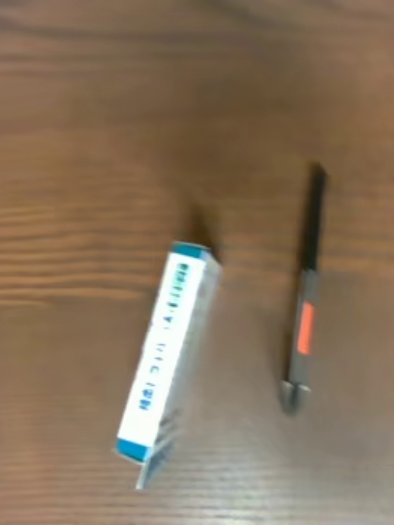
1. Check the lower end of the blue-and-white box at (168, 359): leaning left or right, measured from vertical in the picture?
Left
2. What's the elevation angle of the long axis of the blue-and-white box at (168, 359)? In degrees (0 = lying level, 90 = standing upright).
1 deg
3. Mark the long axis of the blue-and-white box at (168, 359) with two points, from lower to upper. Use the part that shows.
(133, 486) and (199, 245)
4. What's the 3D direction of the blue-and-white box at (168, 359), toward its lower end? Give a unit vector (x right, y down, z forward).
(-0.26, 0.96, -0.08)
